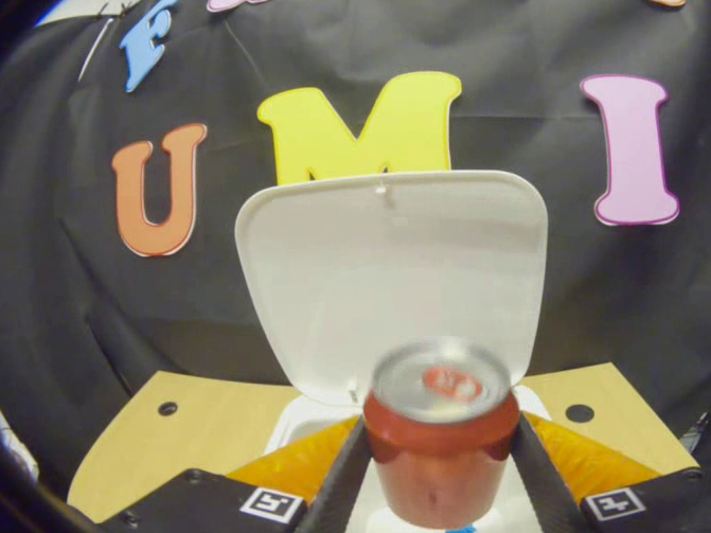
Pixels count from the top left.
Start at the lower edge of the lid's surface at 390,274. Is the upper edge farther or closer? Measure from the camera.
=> Closer
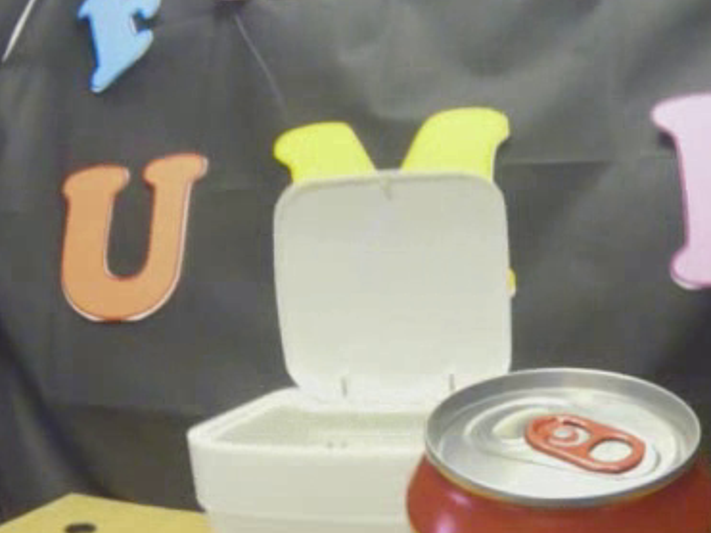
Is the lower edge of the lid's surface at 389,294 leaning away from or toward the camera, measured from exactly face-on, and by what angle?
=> Away by 3 deg
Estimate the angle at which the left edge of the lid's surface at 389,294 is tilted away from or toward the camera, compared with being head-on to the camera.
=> Away by 10 deg
